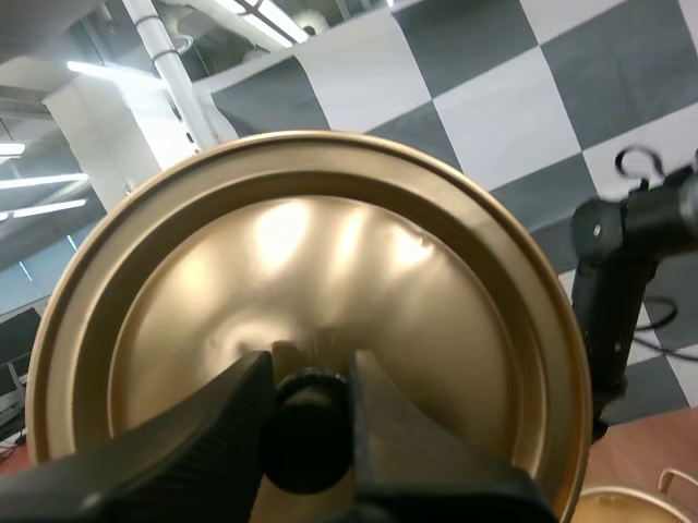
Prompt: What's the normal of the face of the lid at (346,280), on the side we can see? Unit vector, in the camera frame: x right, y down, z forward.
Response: x=-0.02, y=-0.08, z=-1.00

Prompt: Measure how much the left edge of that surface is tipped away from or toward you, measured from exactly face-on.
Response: Away by 1°

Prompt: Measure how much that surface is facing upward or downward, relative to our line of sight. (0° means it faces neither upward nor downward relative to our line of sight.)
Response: Up by 2°

